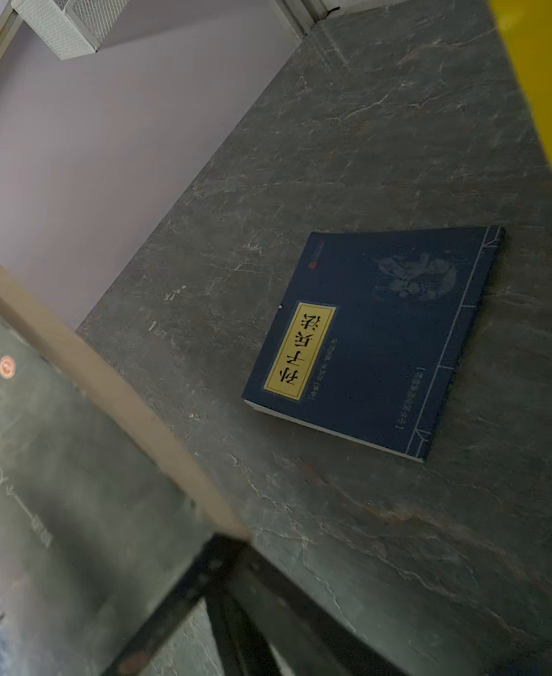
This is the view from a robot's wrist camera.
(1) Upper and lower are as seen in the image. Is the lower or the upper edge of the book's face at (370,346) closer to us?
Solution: Lower
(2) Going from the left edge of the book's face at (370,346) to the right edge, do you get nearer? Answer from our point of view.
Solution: Yes
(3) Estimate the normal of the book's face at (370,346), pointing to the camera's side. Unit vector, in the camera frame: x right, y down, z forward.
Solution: x=-0.33, y=-0.43, z=-0.84
